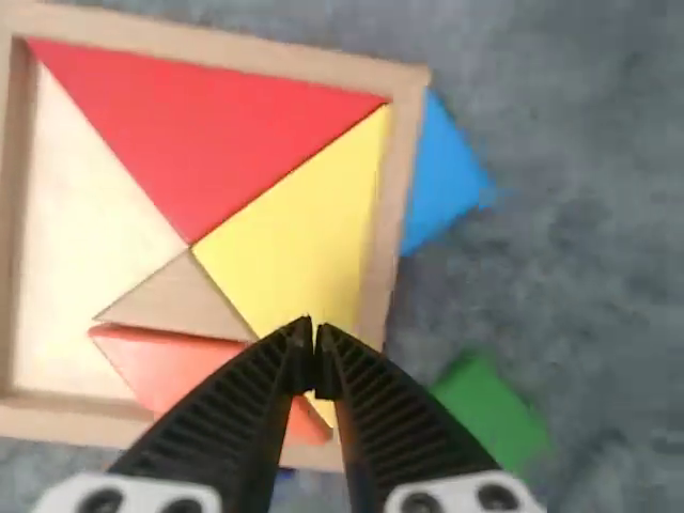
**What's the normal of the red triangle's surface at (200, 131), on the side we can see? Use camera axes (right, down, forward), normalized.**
x=0.03, y=0.10, z=-0.99

